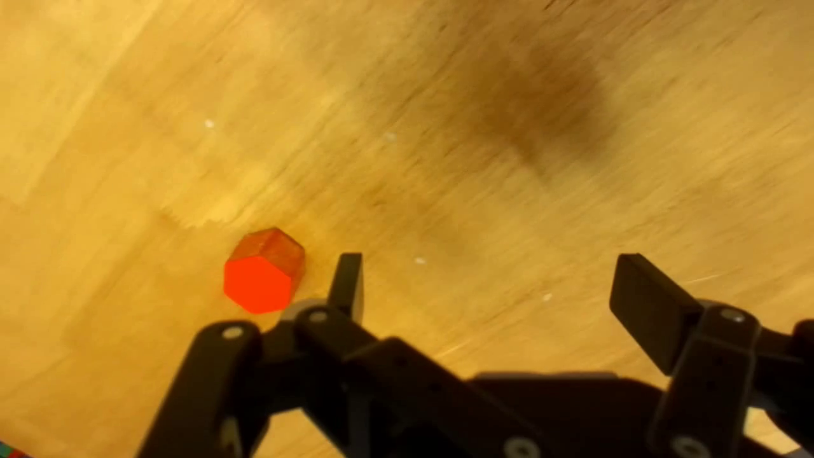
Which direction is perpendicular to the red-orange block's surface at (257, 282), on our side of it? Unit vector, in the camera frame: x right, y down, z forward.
[-0.05, 0.46, -0.88]

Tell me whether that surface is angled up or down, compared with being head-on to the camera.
down

